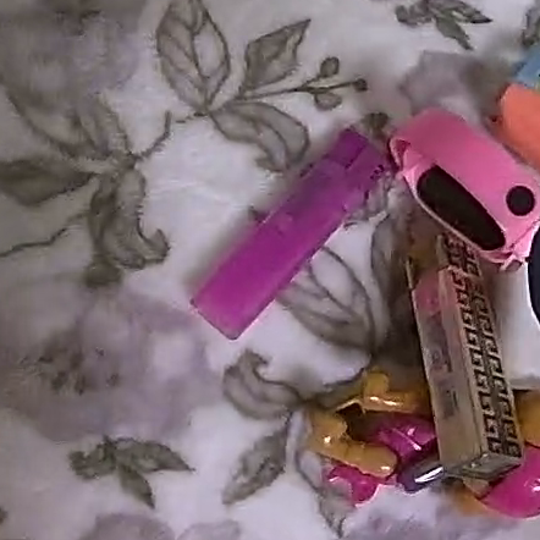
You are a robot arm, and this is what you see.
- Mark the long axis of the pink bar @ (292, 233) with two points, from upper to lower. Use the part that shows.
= (374, 144) and (207, 320)
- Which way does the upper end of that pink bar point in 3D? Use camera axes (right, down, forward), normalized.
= (0.67, -0.72, 0.17)
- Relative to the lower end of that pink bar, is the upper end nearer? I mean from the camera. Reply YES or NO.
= NO
